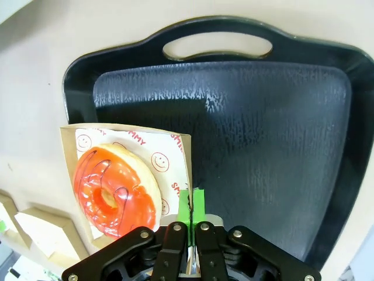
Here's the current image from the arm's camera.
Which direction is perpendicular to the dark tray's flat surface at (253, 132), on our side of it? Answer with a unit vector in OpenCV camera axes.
[-0.18, 0.37, -0.91]
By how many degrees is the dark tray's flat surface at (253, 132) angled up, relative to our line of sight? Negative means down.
-20
